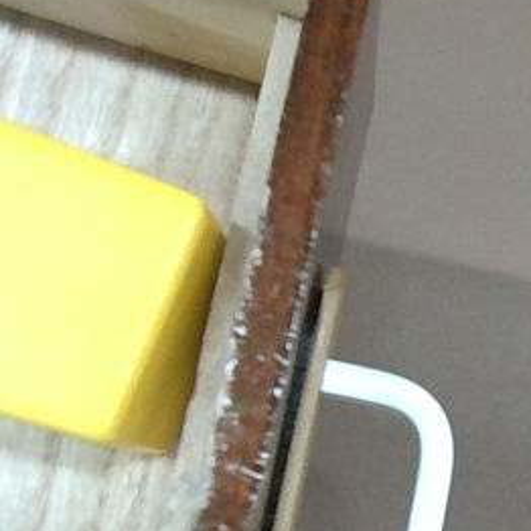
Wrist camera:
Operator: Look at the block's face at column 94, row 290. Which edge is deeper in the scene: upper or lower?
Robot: Upper.
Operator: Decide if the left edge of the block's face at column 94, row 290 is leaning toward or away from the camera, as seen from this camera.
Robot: Away.
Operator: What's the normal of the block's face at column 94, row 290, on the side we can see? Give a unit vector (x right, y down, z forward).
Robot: [-0.16, -0.21, -0.96]
